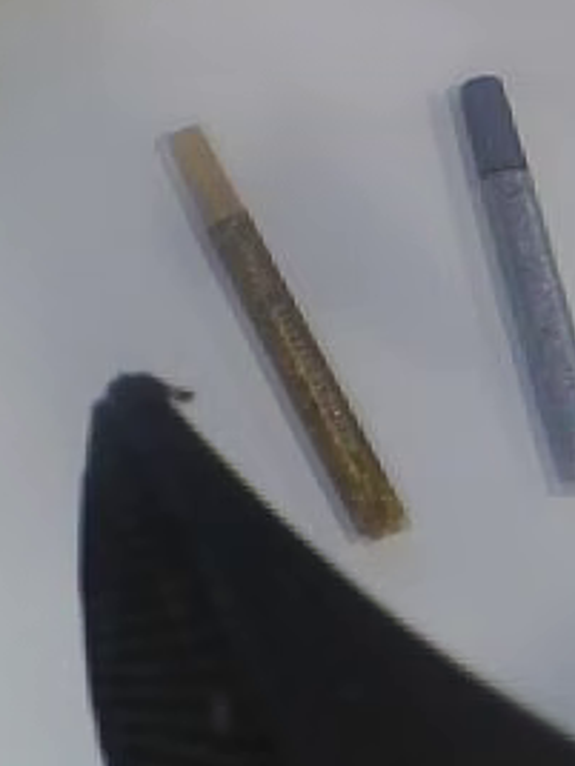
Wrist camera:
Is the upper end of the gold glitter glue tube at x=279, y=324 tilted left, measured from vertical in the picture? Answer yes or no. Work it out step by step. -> Ends: upper x=181, y=131; lower x=387, y=534
Result: yes
